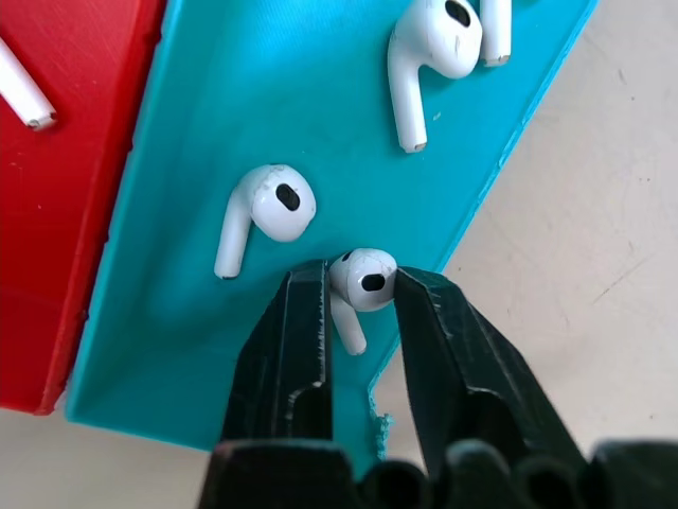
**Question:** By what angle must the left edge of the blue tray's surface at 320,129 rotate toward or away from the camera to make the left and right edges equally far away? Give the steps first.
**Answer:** Normal (right, down, forward): [0.16, 0.37, -0.92]
Result: turn it away from the camera by 7°

